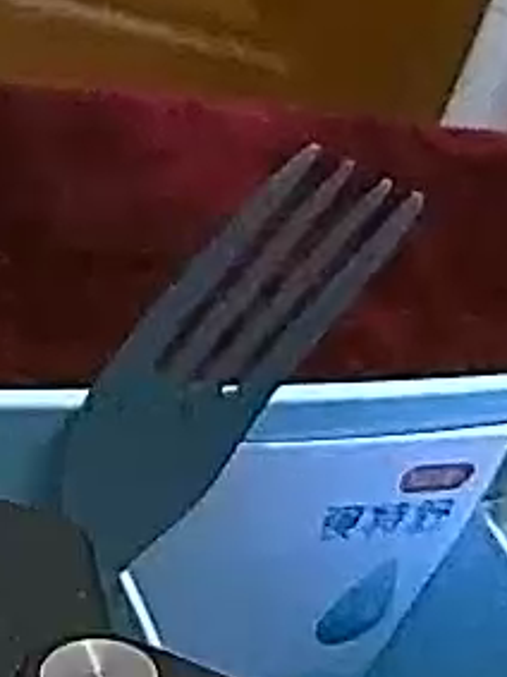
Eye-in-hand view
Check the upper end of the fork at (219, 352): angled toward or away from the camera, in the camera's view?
toward

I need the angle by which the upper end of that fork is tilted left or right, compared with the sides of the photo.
right by 37 deg

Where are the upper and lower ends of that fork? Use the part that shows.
(362, 153) and (67, 546)

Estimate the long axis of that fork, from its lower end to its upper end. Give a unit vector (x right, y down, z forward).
(0.56, -0.75, -0.36)

